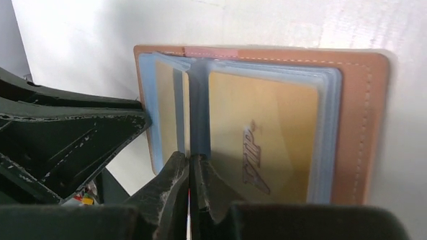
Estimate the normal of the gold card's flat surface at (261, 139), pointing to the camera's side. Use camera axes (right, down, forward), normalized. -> x=-0.70, y=0.26, z=-0.66
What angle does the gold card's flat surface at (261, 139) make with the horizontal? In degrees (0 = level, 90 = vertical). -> 3 deg
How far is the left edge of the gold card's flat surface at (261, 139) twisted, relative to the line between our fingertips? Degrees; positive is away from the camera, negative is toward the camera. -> 48
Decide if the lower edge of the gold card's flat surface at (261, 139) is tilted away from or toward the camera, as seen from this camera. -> away from the camera
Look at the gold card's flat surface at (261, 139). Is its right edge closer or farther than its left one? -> closer
